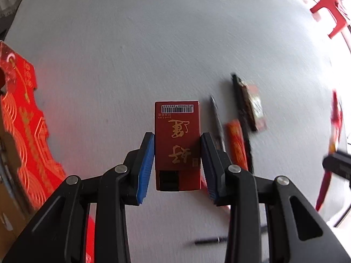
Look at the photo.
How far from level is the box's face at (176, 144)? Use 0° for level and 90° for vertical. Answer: 6 degrees.
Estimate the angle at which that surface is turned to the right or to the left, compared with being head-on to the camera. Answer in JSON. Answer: {"direction": "none", "degrees": 0}
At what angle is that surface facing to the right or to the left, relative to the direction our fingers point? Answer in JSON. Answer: {"direction": "left", "degrees": 1}
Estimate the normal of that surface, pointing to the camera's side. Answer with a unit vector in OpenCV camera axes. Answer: [-0.02, -0.05, -1.00]
